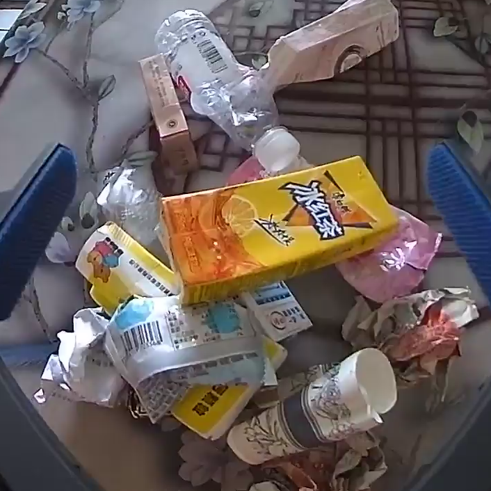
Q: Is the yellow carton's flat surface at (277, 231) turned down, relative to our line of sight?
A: No
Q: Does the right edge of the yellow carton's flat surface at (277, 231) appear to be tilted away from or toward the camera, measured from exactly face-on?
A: Away
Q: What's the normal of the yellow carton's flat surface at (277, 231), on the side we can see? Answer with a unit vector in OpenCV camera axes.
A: (0.14, -0.40, -0.90)
